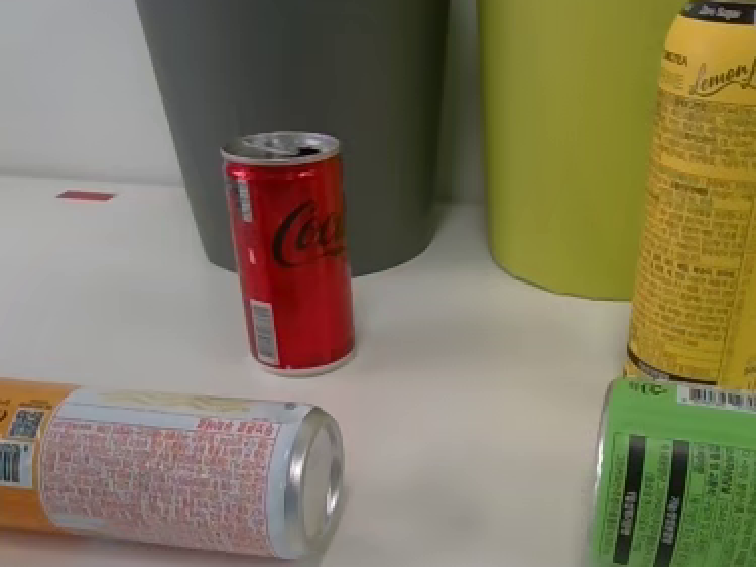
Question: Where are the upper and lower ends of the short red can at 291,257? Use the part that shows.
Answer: 276,132 and 307,375

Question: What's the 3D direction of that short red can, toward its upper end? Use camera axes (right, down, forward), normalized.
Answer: [-0.06, -0.92, -0.39]

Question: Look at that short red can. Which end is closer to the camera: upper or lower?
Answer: The upper end.

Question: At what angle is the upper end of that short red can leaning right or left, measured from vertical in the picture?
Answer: 7° left.

